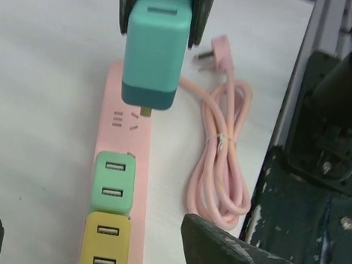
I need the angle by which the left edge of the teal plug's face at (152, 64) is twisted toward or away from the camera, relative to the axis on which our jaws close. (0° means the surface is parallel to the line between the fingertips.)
away by 16°
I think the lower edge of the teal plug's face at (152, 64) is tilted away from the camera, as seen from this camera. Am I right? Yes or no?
yes
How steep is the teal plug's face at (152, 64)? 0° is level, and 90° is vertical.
79°
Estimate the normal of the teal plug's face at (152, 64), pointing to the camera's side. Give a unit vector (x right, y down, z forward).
(-0.09, 0.61, -0.79)
